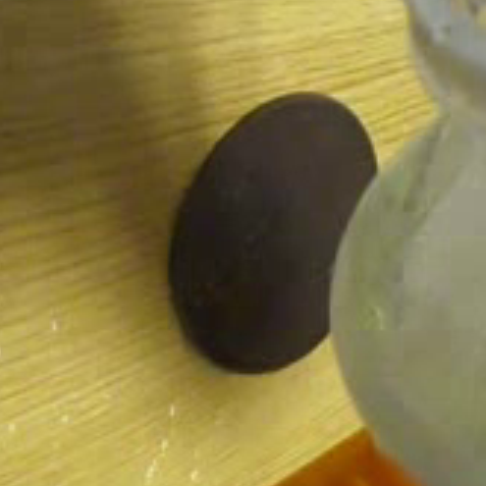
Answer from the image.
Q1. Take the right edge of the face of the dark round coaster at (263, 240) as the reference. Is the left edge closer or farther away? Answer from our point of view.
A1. Closer.

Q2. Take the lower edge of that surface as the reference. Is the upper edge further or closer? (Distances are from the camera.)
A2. Closer.

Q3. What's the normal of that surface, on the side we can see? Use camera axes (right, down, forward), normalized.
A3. x=0.72, y=0.27, z=-0.64

